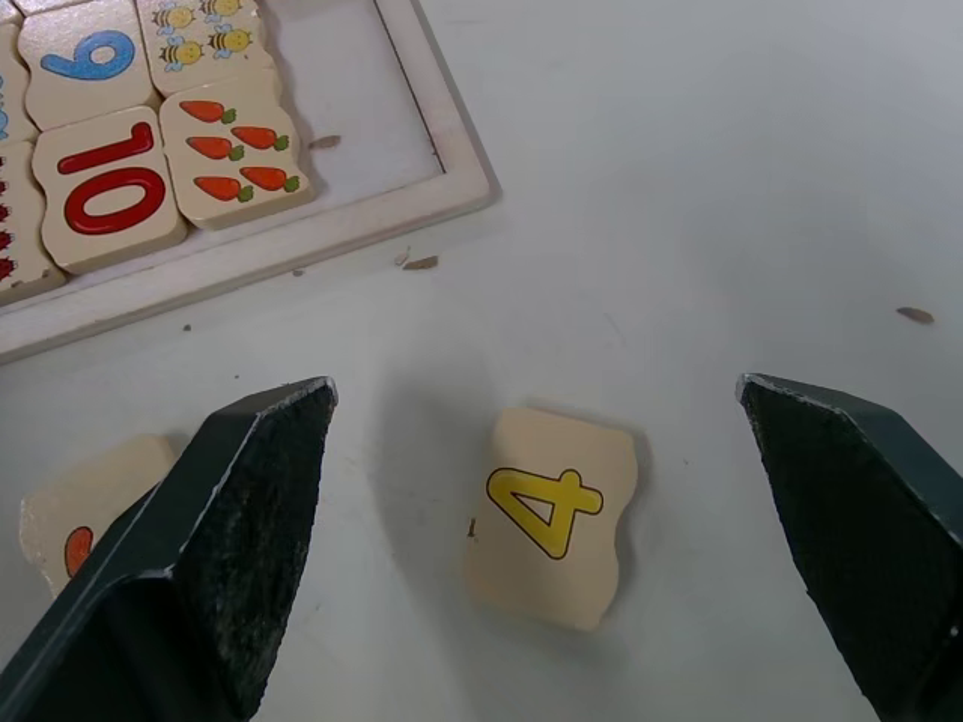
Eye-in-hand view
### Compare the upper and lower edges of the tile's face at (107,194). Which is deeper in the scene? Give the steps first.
Normal (right, down, forward): [0.01, -0.35, -0.94]
Result: upper

